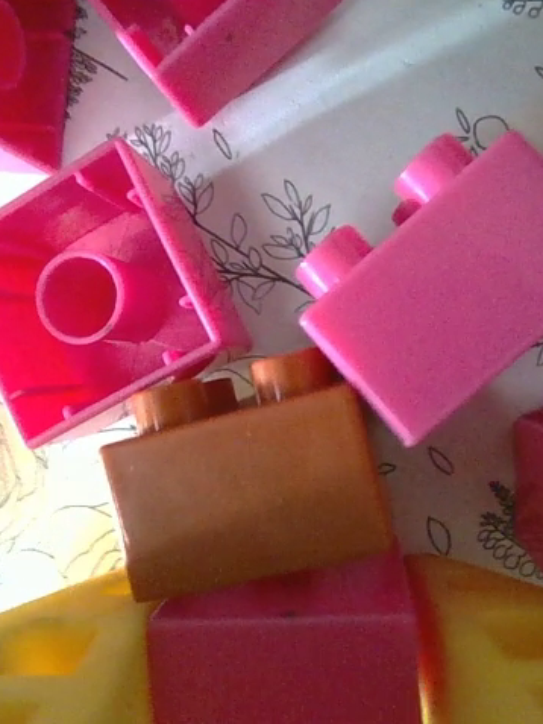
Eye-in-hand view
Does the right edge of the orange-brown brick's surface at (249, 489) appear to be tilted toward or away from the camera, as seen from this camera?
toward
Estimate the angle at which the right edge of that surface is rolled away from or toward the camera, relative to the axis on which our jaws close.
9 degrees toward
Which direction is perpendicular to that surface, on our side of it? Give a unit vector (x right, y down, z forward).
(-0.18, 0.01, -0.98)
